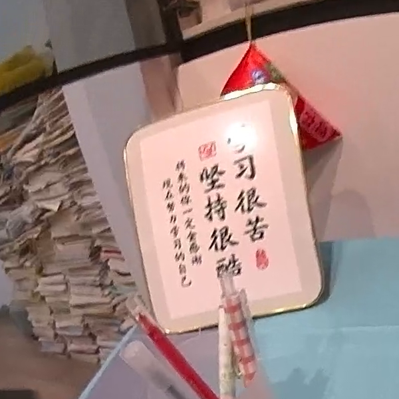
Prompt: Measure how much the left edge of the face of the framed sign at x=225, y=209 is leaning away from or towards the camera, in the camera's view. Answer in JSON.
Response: {"direction": "away", "degrees": 17}

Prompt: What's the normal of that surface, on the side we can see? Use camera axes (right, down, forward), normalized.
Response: (-0.36, -0.10, -0.93)

